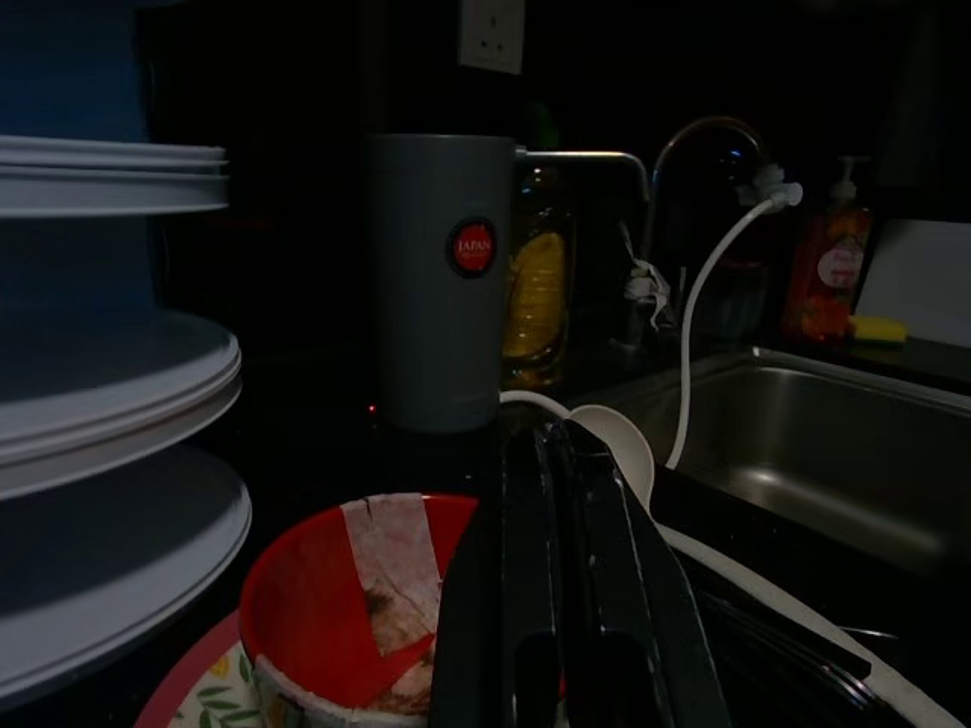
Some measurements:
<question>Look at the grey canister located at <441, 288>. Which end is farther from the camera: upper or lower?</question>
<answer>the lower end</answer>
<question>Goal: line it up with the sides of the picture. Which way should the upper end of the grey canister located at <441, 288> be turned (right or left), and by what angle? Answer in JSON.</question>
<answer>{"turn": "right", "degrees": 3}</answer>
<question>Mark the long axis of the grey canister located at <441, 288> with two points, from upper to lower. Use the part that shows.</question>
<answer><433, 135> and <449, 432></answer>
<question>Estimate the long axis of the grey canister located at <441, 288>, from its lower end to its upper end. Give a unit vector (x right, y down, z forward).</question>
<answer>[-0.03, -0.93, -0.37]</answer>
